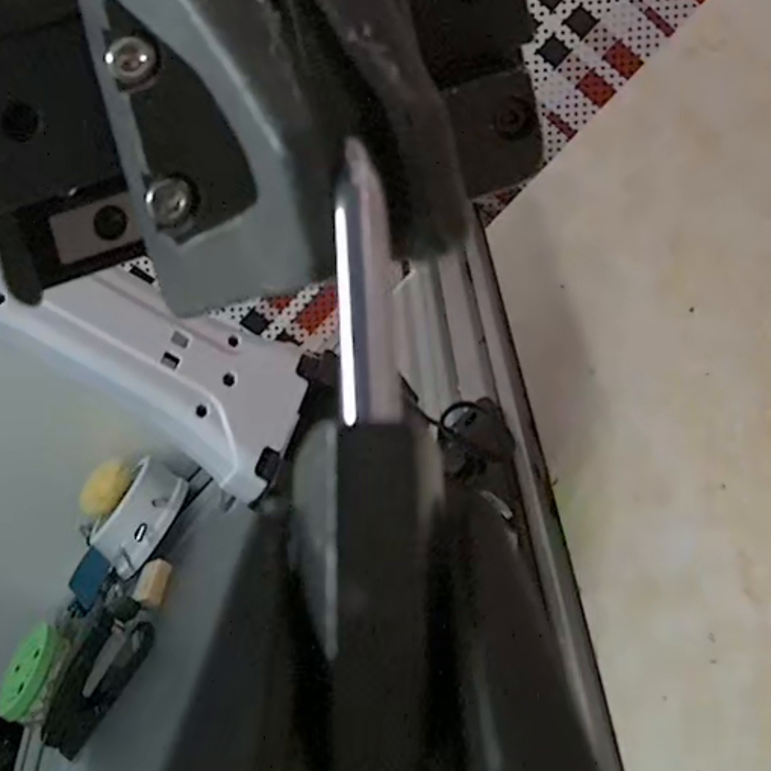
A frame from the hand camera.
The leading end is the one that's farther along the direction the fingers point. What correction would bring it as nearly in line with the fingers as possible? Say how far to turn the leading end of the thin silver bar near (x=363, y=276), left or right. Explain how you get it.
Ends: upper (x=358, y=138); lower (x=369, y=424)
Axis, lower to upper (right, down, forward): (-0.04, -0.97, 0.22)
Fingers: (-0.04, -0.72, 0.69)
Result: turn it 1° right

